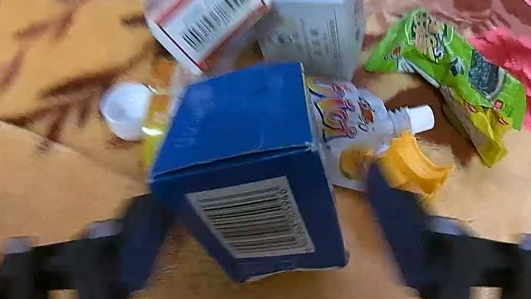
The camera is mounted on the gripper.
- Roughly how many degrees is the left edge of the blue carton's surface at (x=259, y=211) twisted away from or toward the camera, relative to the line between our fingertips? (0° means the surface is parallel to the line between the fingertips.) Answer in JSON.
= {"direction": "away", "degrees": 1}
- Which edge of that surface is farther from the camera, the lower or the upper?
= The lower edge.
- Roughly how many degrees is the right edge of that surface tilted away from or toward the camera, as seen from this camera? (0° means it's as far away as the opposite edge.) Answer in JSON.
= {"direction": "toward", "degrees": 5}
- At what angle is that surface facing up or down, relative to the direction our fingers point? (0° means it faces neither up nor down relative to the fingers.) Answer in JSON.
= {"direction": "down", "degrees": 12}
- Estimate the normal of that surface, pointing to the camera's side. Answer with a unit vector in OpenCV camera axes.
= [-0.04, 0.62, -0.79]
